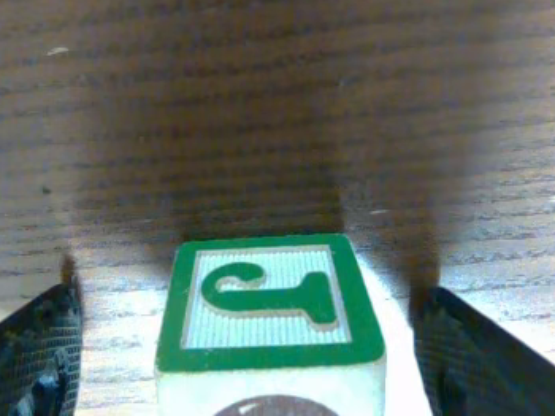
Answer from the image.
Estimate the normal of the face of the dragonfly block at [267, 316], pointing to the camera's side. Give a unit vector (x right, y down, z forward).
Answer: x=-0.03, y=-0.87, z=-0.49
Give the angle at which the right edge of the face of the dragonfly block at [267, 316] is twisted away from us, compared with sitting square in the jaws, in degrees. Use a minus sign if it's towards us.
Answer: -3
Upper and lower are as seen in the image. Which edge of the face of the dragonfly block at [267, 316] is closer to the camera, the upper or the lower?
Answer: lower
